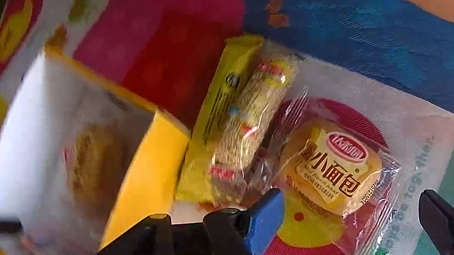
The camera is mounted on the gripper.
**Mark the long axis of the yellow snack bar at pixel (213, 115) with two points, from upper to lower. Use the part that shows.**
(249, 31) and (185, 202)

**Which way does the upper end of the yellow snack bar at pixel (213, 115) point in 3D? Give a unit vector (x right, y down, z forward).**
[0.34, -0.93, 0.17]

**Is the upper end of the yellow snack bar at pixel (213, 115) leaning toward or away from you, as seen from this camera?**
Away

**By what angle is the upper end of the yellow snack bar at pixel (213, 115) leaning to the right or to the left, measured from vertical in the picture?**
Right by 20 deg

